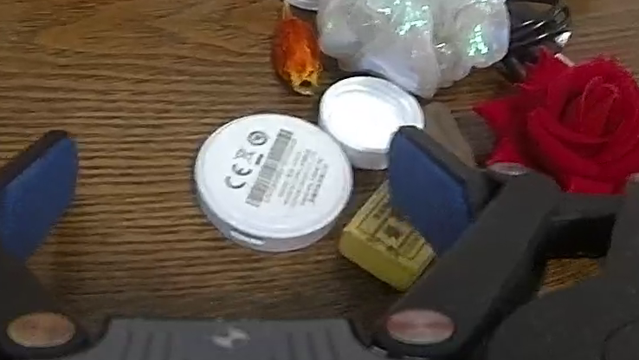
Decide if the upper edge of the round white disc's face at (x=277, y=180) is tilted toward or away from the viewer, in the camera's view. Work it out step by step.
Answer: Normal (right, down, forward): (0.16, -0.58, -0.80)
Result: Away from the viewer.
